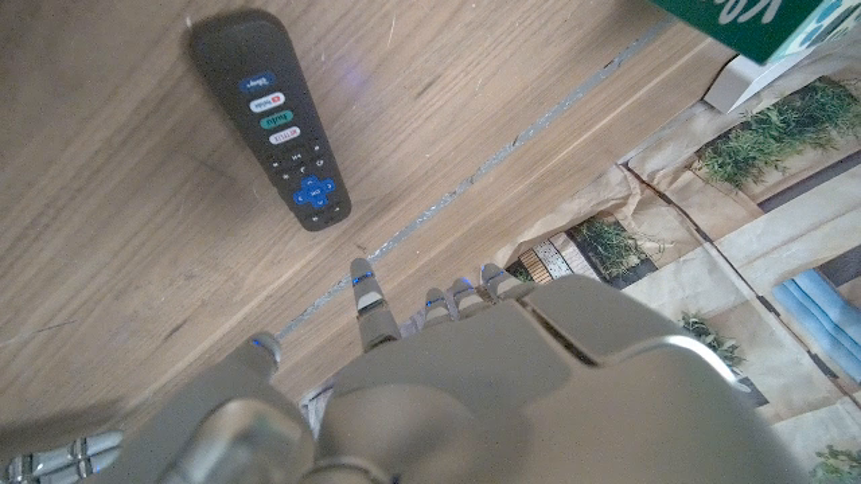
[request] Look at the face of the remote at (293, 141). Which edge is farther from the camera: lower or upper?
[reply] the lower edge
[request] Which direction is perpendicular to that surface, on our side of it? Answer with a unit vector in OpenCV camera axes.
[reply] x=0.50, y=0.74, z=-0.45
